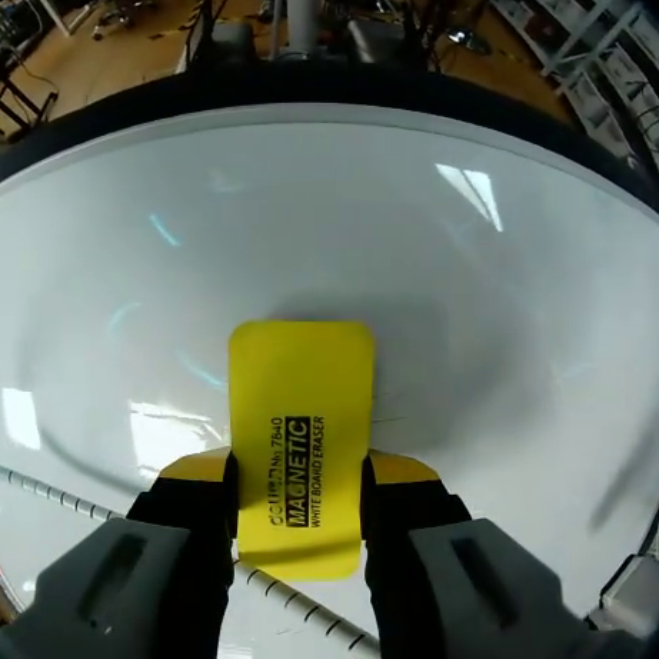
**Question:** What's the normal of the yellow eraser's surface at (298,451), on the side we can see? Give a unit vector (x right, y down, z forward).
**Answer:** [0.09, -0.10, -0.99]

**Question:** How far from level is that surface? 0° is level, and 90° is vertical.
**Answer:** 3°.

